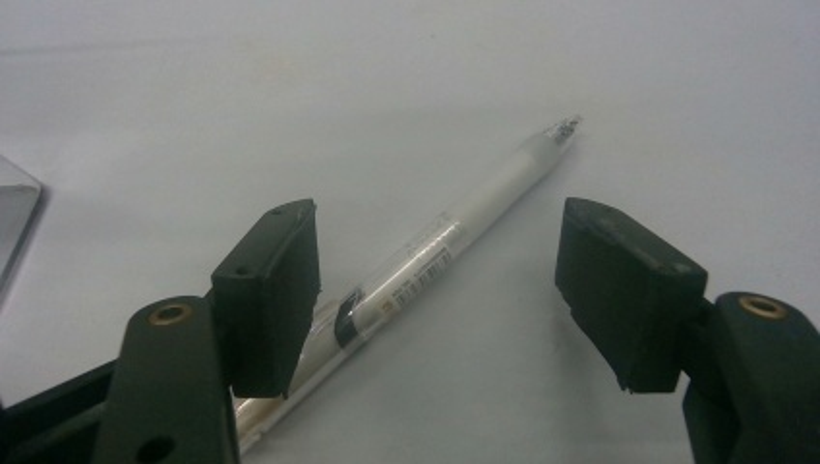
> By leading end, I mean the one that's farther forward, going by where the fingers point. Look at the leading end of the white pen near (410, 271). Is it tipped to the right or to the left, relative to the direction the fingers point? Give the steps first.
Ends: right (577, 115); left (232, 437)
Axis, left to right (right, down, forward): (0.71, -0.64, 0.29)
Fingers: (-0.01, -0.31, 0.95)
Result: right
